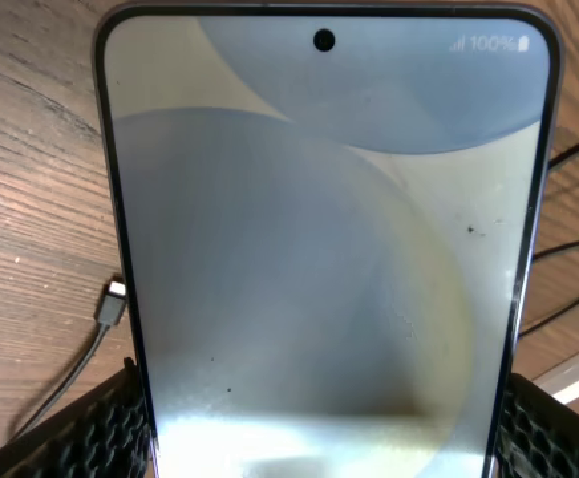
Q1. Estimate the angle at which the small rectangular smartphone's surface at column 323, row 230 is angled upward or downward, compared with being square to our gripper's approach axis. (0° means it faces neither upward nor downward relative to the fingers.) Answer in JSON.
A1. {"direction": "up", "degrees": 8}

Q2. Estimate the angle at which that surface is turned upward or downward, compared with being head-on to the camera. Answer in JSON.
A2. {"direction": "down", "degrees": 17}

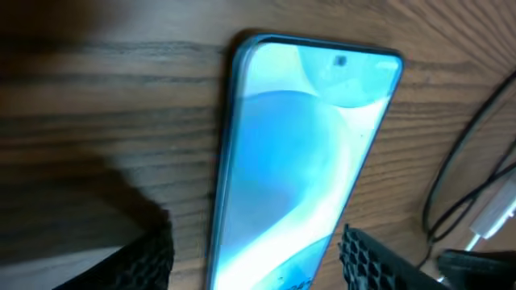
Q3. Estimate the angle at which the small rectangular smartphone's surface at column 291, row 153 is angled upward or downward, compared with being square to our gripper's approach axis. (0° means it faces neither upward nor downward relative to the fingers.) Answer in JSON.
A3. {"direction": "down", "degrees": 8}

